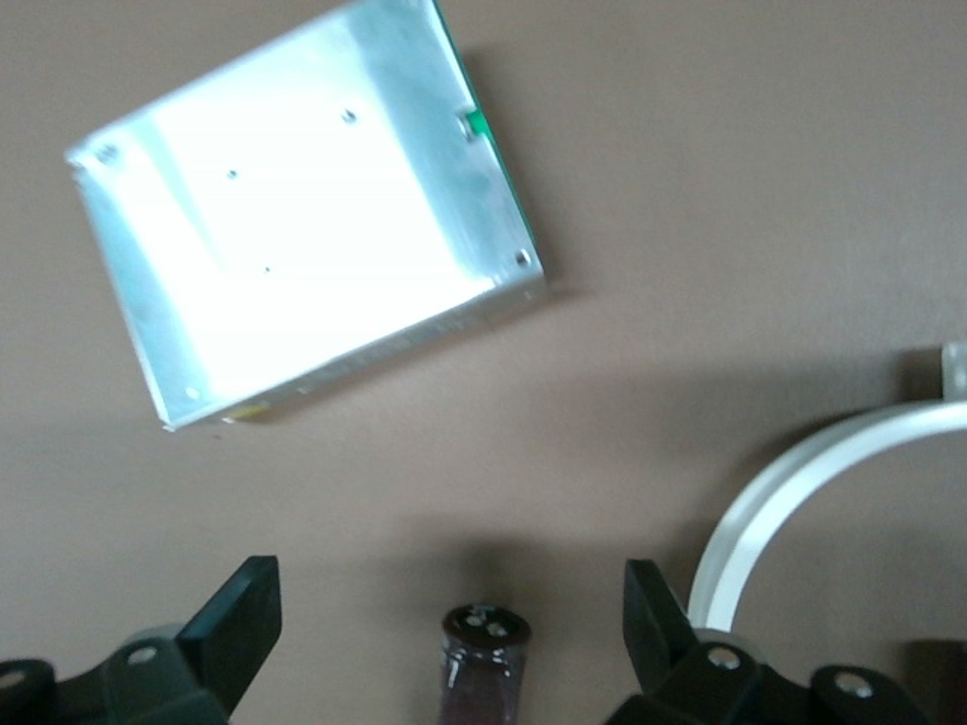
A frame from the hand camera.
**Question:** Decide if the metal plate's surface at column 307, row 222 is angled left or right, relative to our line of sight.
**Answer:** left

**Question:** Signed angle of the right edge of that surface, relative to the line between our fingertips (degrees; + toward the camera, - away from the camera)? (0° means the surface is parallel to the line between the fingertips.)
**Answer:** 8

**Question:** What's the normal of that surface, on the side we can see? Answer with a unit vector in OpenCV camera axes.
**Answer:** (-0.15, 0.00, -0.99)

